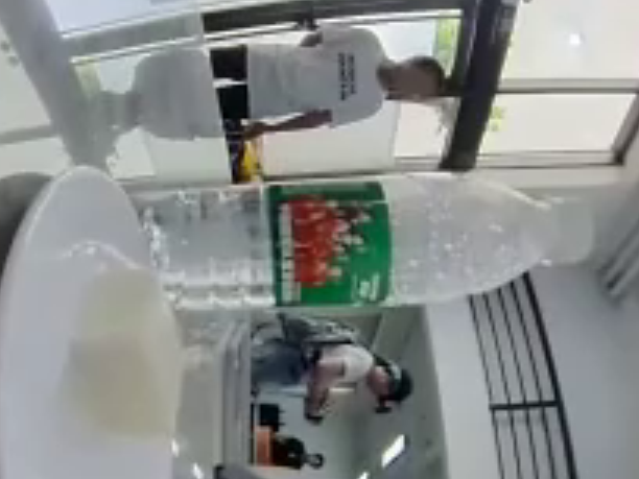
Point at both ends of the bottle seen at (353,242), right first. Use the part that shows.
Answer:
(591,231) and (140,250)
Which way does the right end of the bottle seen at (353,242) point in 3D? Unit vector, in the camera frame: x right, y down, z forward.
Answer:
(0.99, -0.04, 0.13)
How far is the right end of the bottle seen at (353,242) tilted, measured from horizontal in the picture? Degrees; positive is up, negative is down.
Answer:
2
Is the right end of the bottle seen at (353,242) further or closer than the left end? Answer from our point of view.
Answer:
Further
